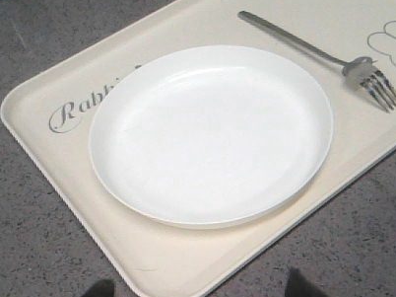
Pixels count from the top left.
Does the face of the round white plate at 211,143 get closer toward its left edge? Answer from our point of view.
No.
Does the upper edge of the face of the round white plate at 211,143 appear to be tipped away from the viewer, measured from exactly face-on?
Yes.
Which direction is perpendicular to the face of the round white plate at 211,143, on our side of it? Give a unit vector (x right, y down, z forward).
(-0.13, -0.66, -0.74)
